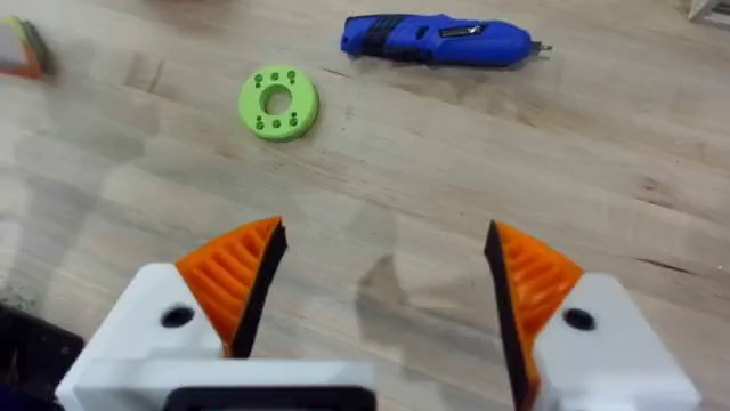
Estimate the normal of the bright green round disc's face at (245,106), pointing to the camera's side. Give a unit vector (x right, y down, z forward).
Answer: [-0.10, -0.16, -0.98]
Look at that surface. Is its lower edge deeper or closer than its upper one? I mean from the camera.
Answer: Closer
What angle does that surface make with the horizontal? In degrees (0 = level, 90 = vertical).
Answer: 0°
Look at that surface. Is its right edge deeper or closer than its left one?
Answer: Closer
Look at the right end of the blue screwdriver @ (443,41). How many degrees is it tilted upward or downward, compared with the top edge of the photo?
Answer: Down by 3°
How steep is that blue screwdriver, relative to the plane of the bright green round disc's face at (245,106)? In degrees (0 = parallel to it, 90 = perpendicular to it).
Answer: 3°
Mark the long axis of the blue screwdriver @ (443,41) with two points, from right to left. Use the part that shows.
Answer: (551,47) and (341,35)
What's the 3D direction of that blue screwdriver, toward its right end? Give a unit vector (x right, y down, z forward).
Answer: [0.98, 0.13, -0.18]
